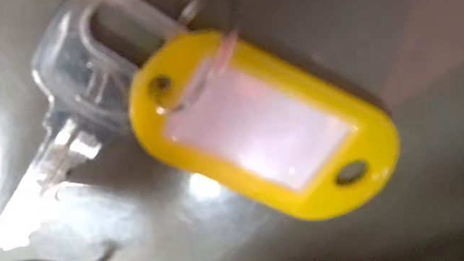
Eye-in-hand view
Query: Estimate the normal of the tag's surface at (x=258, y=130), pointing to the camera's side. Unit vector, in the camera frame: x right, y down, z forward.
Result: x=0.26, y=0.42, z=-0.87
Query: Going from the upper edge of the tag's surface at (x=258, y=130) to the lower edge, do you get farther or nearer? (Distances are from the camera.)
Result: farther
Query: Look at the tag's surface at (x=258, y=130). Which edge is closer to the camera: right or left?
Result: left
